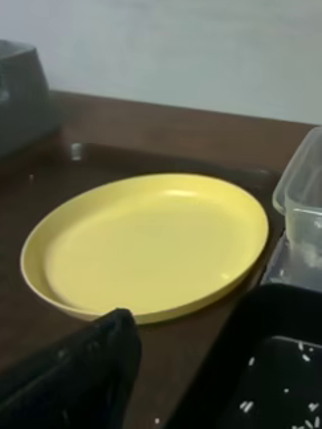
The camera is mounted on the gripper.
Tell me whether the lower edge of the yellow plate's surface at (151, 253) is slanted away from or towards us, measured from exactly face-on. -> towards
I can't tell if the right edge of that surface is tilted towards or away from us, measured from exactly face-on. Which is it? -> towards
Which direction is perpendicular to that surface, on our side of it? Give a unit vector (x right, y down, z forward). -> (-0.14, -0.82, -0.56)
